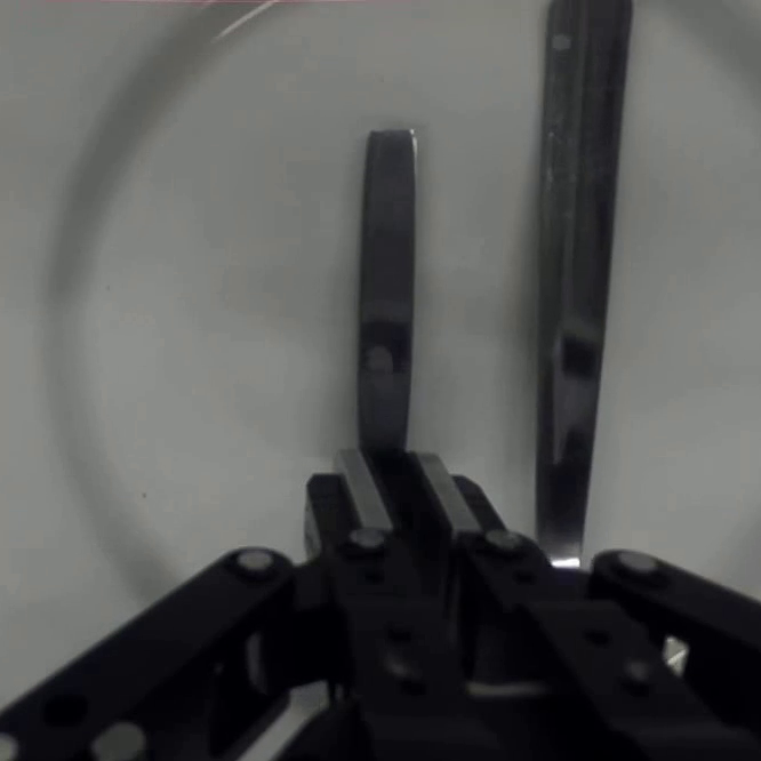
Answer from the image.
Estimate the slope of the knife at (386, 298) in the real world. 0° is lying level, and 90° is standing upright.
4°
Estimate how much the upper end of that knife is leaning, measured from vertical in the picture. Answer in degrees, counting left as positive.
-1
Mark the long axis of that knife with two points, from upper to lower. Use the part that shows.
(390, 129) and (383, 457)
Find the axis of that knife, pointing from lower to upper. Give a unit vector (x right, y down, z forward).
[0.02, -1.00, -0.05]
